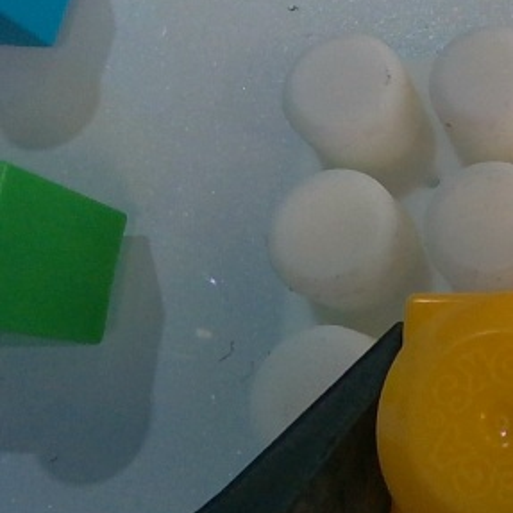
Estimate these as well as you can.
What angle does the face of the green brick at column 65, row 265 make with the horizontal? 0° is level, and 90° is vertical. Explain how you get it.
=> Normal (right, down, forward): (0.92, 0.02, -0.40)
Up: (-0.43, -0.25, -0.87)
Result: 87°
